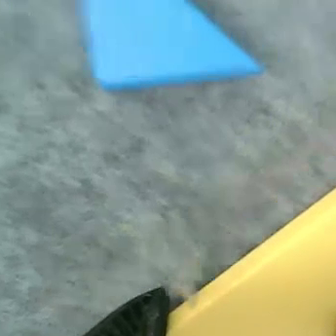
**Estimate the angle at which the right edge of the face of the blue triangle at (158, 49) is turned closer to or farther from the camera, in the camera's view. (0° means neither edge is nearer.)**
closer to the camera by 4°

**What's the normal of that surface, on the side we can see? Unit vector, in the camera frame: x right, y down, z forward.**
[-0.05, 0.28, -0.96]

